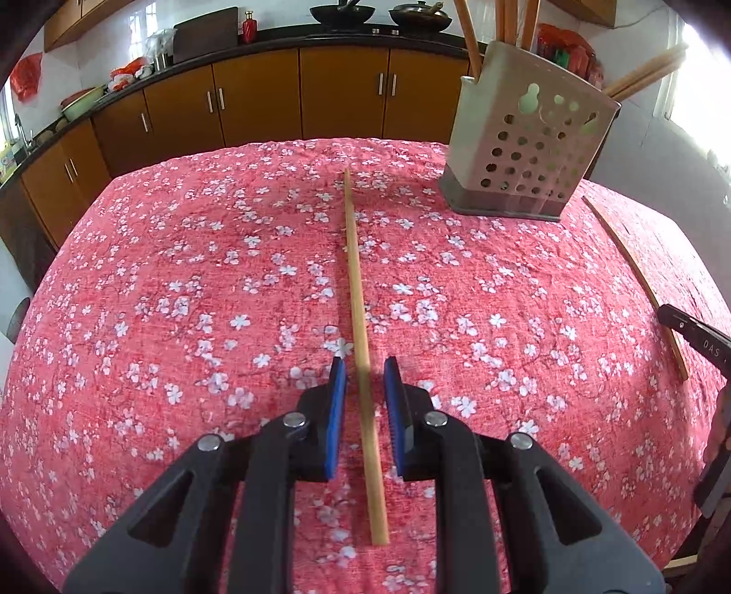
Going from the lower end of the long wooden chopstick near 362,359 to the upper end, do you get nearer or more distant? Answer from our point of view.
more distant
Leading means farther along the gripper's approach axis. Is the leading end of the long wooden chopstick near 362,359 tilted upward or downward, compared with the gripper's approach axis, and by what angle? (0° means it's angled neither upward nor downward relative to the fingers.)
up by 38°
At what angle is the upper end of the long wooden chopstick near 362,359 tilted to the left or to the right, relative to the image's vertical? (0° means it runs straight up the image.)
left by 5°
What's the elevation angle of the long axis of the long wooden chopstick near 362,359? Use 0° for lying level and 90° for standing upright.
0°
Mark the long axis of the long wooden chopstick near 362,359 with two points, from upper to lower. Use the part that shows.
346,167 and 379,546
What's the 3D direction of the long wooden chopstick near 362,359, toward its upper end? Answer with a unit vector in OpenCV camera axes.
[-0.09, -0.80, 0.59]
